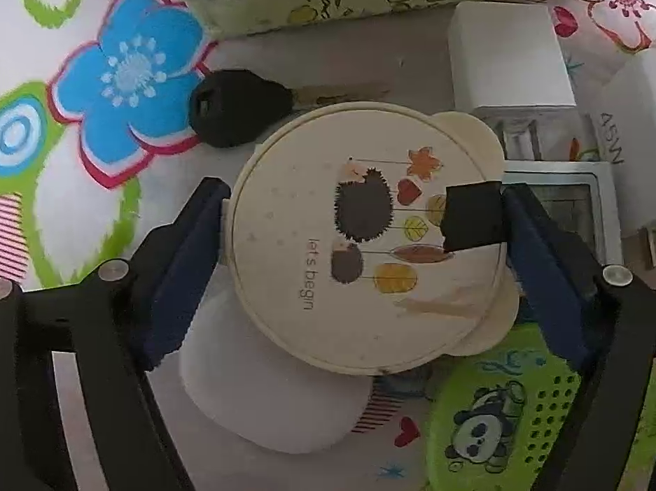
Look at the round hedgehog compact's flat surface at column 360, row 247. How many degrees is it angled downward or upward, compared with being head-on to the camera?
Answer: up by 5 deg
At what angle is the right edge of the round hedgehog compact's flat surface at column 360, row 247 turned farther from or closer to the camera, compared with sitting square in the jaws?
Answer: farther by 3 deg
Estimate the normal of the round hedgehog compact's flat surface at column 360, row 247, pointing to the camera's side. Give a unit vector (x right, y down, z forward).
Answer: (0.00, -0.09, -1.00)
